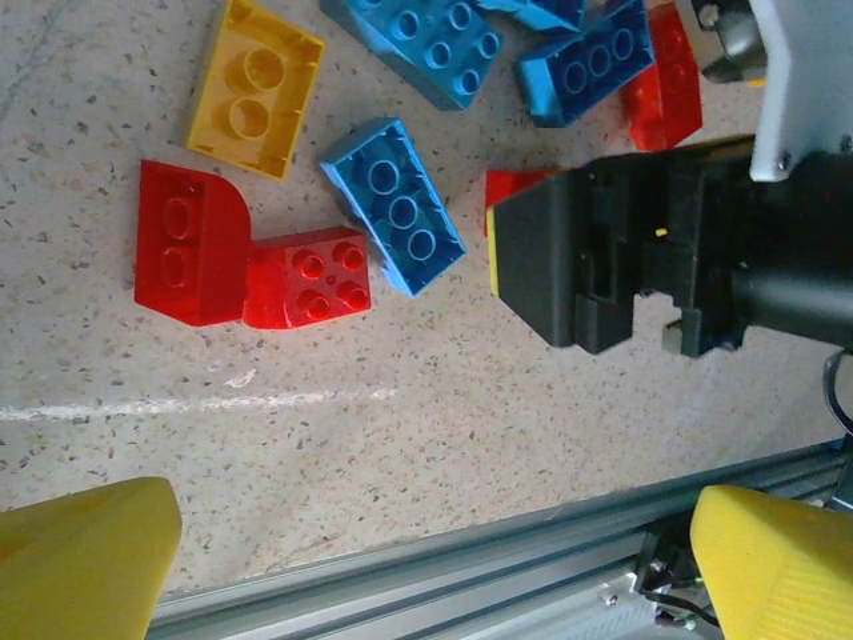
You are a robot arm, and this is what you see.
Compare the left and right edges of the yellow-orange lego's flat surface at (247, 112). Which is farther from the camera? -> the right edge
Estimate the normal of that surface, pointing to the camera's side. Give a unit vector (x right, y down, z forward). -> (0.48, 0.30, -0.82)
